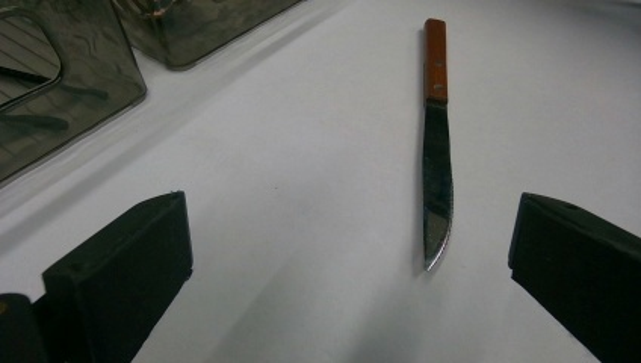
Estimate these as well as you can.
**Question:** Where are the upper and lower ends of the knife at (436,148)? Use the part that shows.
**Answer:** (433,19) and (439,271)

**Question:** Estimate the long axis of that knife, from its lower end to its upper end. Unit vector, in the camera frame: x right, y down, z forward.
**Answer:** (0.19, -0.79, 0.58)

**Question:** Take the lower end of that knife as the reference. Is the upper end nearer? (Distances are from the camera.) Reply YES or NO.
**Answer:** NO

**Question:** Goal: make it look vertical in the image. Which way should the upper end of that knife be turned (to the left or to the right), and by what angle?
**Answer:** turn it right by 1 deg

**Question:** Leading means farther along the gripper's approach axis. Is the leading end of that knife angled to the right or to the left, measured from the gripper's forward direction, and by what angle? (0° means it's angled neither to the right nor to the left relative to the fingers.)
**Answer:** right by 13 deg

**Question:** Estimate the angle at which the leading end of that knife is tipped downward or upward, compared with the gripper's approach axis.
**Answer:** up by 35 deg

